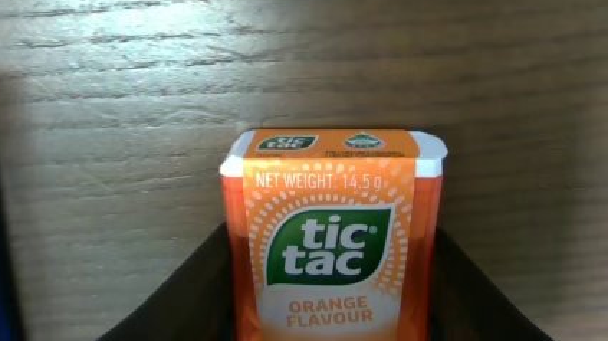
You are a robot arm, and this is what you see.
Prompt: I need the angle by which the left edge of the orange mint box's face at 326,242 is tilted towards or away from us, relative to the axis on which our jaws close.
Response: 5° towards us

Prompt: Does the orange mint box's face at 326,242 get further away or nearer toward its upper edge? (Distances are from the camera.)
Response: Nearer

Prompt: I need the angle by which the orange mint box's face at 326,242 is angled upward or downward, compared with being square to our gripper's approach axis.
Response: 18° upward

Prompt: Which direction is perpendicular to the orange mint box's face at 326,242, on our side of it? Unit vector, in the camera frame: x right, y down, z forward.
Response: [-0.02, 0.33, -0.94]

